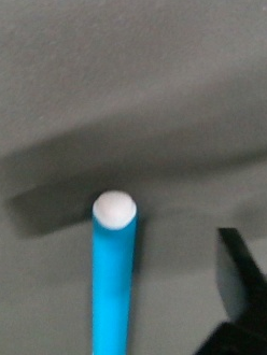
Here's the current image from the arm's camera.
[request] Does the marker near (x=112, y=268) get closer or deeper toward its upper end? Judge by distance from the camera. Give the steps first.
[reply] Ends: upper (x=115, y=191); lower (x=109, y=354)
Axis, lower to upper (right, down, forward): [0.05, -0.76, -0.65]
Result: Closer
